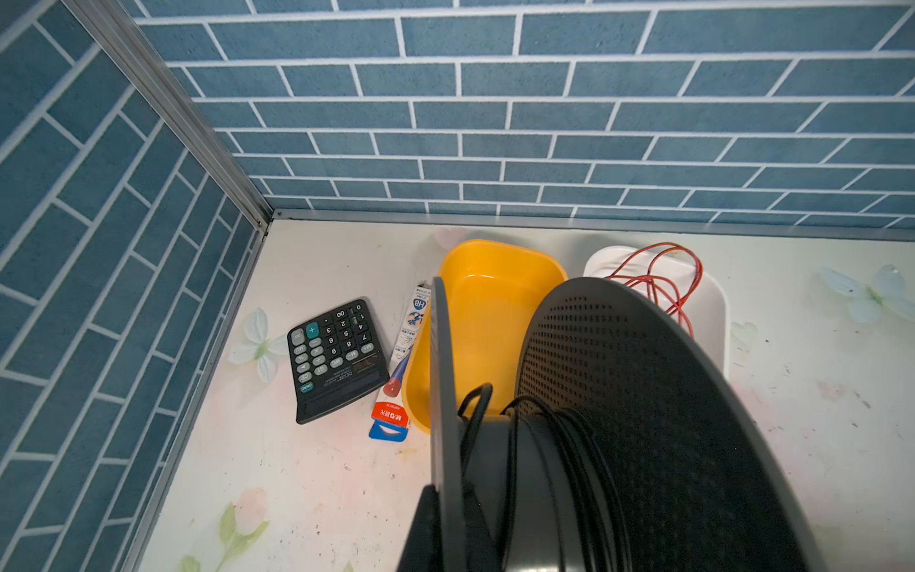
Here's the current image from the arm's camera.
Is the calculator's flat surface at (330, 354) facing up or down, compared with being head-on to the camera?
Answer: Up
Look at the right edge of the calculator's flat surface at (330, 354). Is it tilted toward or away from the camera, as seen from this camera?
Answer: Toward
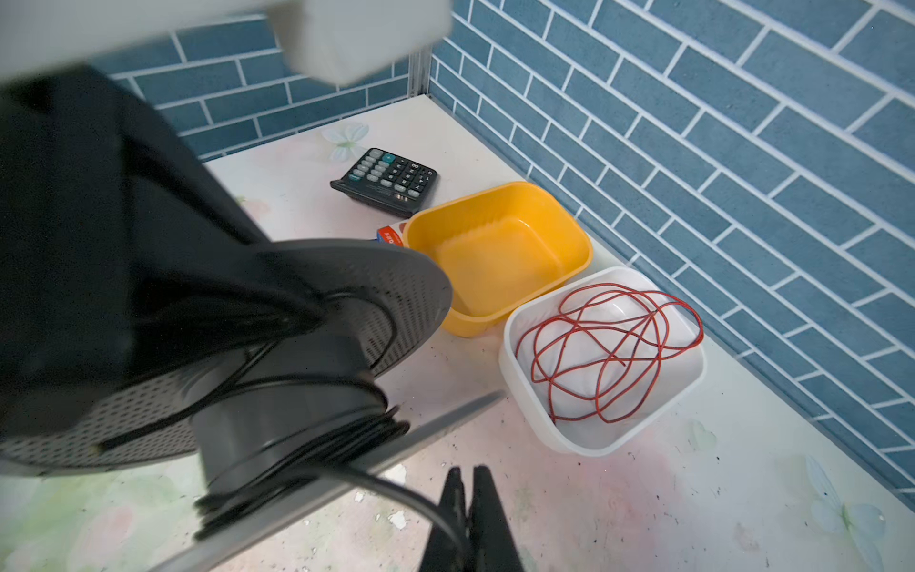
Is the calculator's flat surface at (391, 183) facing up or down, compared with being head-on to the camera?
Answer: Up
